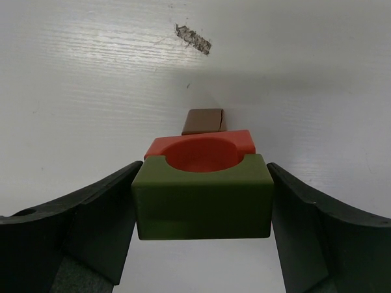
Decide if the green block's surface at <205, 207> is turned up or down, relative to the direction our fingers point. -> Up
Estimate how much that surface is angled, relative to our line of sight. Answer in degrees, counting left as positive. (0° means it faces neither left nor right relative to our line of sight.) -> 1
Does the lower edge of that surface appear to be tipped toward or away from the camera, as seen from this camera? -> Away from the camera
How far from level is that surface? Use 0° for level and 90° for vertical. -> 3 degrees
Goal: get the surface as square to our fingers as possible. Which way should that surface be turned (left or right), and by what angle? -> Turn it left by 1 degree
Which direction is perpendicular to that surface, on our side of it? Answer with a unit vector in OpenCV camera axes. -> [-0.06, 0.33, -0.94]
